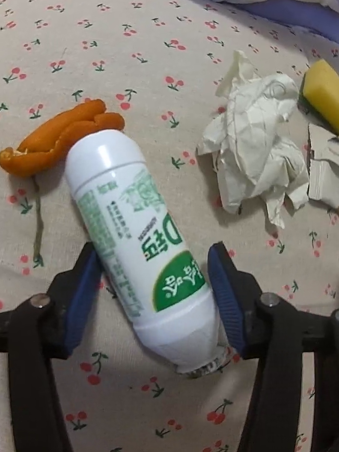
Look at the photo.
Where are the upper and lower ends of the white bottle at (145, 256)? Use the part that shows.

(95, 132) and (201, 377)

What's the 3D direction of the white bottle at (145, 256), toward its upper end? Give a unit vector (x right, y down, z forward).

(-0.40, -0.91, 0.05)

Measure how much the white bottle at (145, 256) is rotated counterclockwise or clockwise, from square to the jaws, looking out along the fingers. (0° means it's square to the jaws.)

26 degrees CCW

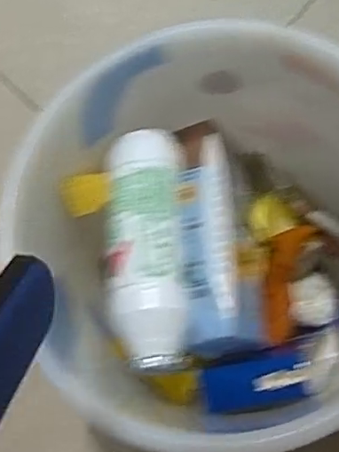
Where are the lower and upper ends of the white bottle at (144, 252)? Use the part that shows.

(153, 373) and (139, 130)

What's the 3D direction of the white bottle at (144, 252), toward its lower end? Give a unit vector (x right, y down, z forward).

(0.06, 0.93, -0.37)

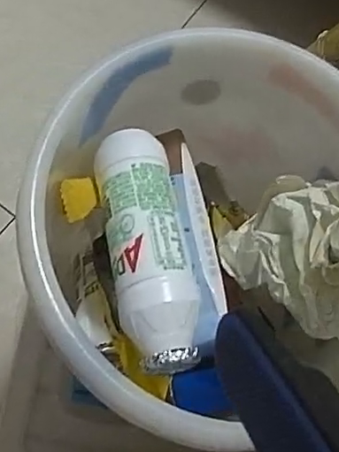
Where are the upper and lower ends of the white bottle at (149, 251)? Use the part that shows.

(128, 128) and (165, 375)

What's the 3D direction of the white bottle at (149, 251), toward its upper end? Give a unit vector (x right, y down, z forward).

(-0.17, -0.90, 0.39)

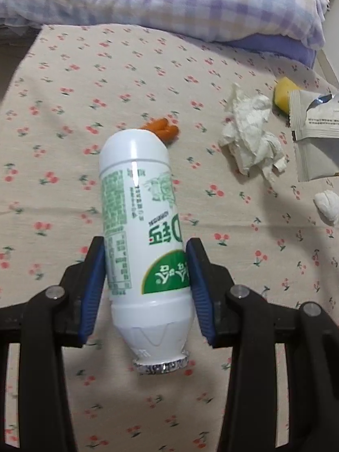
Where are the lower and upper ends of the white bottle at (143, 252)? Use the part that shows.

(158, 373) and (129, 129)

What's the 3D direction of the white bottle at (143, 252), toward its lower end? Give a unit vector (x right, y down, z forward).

(0.14, 0.97, -0.19)

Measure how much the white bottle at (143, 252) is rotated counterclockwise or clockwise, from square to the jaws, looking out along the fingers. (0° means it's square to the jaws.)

9 degrees CCW

